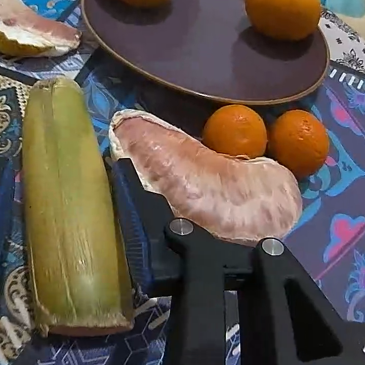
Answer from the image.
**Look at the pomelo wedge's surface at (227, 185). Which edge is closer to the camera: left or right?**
Left.

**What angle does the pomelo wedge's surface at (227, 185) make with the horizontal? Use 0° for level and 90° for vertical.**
7°.

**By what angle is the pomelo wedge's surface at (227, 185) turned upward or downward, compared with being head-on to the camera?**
34° up.

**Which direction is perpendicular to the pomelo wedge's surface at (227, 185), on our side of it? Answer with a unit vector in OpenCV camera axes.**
[0.34, -0.51, -0.79]

